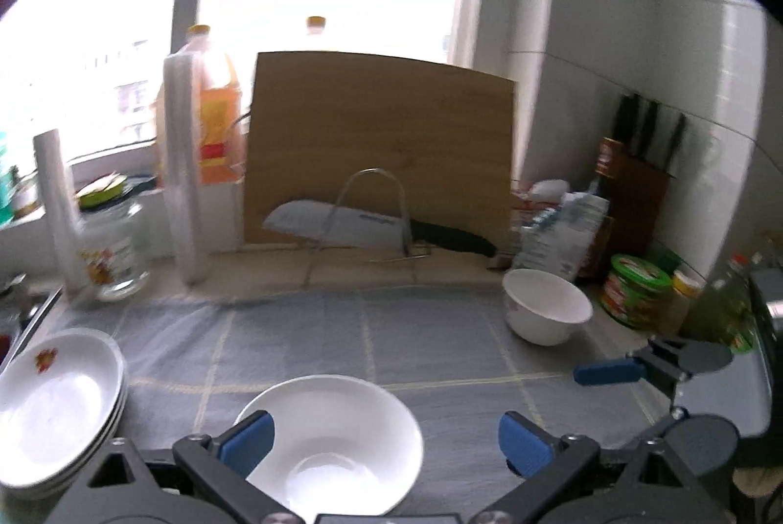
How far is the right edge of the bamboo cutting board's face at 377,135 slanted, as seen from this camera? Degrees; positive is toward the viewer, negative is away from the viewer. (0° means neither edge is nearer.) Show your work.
Normal (right, down, forward): (0.22, 0.16, -0.96)
Result: -10
